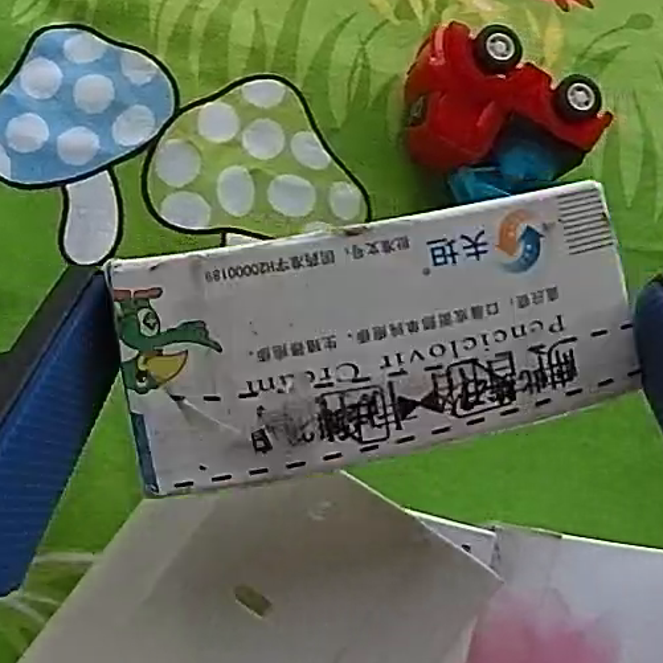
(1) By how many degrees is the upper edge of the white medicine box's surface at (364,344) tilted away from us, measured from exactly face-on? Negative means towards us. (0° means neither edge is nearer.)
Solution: -2
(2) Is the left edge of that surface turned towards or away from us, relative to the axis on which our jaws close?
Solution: Towards us.
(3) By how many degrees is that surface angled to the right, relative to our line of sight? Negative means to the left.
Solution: 8
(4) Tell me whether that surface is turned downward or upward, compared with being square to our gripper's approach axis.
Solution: Upward.
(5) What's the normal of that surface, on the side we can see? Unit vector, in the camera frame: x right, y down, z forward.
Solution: [0.11, 0.01, -0.99]
